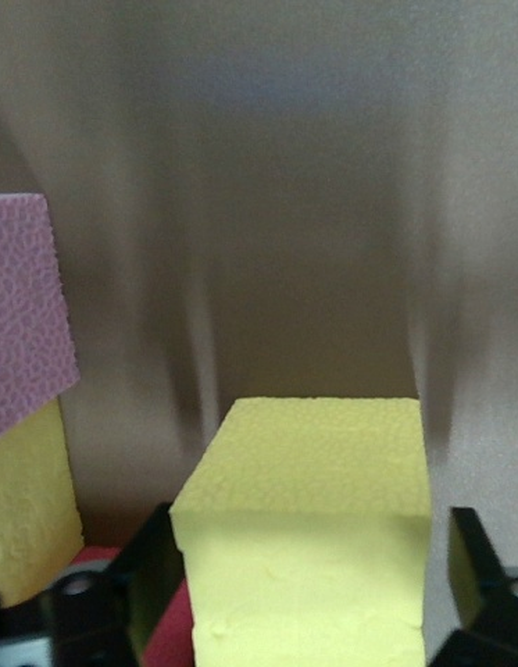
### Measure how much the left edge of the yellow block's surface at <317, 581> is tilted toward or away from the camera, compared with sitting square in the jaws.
away by 2°

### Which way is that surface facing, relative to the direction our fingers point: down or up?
down

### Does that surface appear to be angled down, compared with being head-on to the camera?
yes

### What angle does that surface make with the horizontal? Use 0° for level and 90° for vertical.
2°

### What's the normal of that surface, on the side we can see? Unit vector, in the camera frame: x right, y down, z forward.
(-0.20, 0.33, -0.92)

